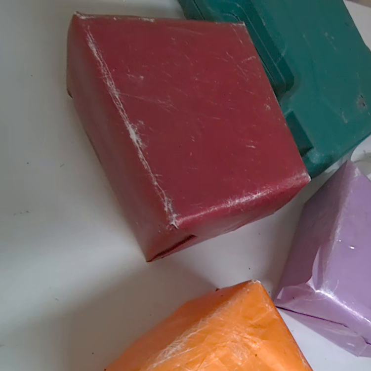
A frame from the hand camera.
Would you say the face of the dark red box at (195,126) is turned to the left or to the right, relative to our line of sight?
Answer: Right
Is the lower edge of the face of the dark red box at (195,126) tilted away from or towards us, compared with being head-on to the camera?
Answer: Towards
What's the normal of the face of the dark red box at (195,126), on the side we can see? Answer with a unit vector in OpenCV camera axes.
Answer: [0.29, -0.40, -0.87]
